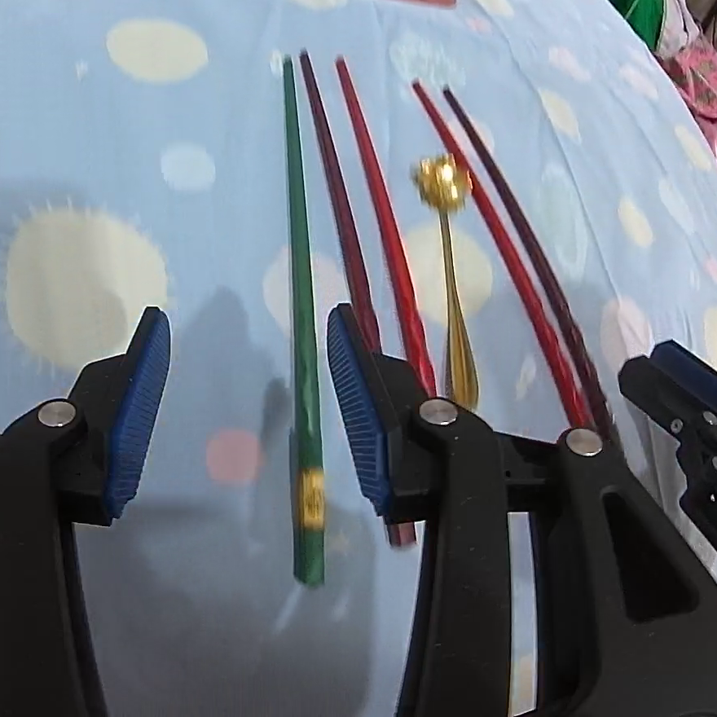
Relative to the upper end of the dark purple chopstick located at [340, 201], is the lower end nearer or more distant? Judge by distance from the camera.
Nearer.
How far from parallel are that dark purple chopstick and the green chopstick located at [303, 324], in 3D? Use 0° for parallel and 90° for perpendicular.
6°.
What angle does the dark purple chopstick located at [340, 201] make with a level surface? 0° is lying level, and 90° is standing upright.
0°.
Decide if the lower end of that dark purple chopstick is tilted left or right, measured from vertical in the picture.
Right.
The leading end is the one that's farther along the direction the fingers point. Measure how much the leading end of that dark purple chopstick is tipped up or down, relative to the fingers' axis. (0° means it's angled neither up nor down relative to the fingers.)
38° up.
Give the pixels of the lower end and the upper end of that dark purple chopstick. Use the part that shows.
[372, 353] and [302, 51]
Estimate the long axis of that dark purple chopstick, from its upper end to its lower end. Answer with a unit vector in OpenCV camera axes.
(0.18, 0.95, -0.25)
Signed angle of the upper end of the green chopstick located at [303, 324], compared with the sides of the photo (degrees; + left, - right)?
2
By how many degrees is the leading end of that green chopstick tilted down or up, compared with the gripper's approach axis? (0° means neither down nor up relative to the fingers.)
37° up.
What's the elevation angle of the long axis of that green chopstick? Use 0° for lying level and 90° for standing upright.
1°.
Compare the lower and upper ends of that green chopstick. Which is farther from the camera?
Upper.
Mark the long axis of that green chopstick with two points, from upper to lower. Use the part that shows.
[287, 58] and [309, 587]
